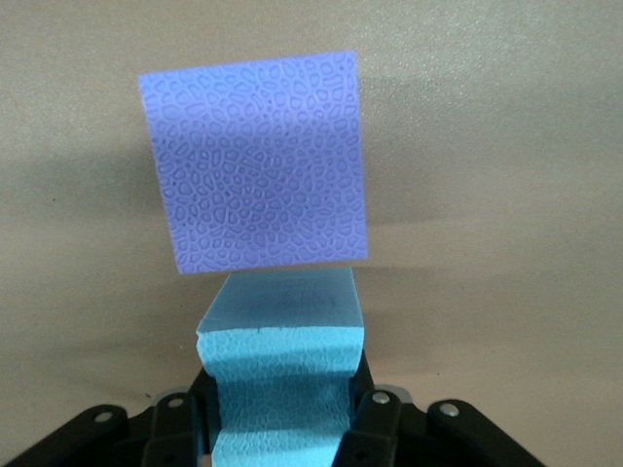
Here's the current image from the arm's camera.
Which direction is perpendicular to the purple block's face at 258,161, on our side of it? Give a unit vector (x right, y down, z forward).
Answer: (-0.07, 0.34, -0.94)
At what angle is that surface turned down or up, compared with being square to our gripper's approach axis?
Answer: down by 13 degrees
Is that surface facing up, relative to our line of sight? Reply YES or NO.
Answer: NO
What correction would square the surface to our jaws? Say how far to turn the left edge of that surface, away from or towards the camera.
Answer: turn it towards the camera by 5 degrees
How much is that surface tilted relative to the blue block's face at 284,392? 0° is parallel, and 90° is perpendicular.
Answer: 7 degrees
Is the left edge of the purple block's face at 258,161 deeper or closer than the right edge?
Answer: deeper
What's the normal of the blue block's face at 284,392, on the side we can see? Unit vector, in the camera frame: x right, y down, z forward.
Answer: (0.00, 0.24, -0.97)
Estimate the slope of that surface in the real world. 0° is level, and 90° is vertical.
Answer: 4 degrees
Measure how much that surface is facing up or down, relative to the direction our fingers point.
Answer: down by 7 degrees
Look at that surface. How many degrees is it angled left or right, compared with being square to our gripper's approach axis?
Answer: 0 degrees
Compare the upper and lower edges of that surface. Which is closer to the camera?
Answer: upper
